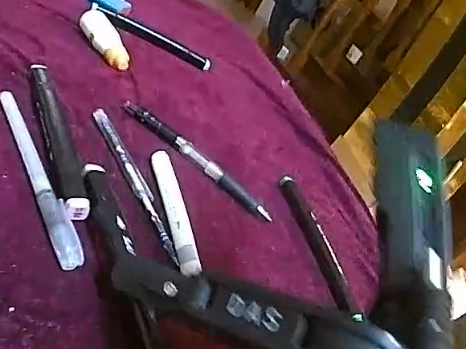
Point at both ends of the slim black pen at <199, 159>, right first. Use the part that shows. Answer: <269, 222> and <125, 103>
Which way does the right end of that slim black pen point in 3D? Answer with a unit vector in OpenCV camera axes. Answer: x=0.78, y=0.63, z=0.07
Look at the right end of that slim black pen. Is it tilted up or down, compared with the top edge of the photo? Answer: down
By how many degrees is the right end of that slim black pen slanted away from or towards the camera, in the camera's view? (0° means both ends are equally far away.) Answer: 0°
